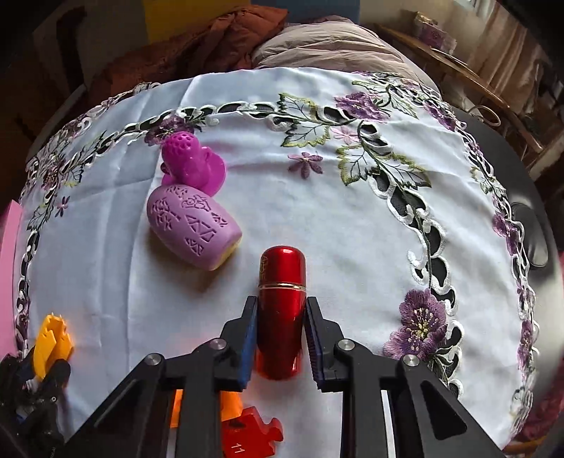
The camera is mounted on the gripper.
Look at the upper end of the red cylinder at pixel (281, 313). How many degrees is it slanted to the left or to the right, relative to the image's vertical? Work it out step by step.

Ends: upper (286, 245); lower (276, 380)
Result: 4 degrees right

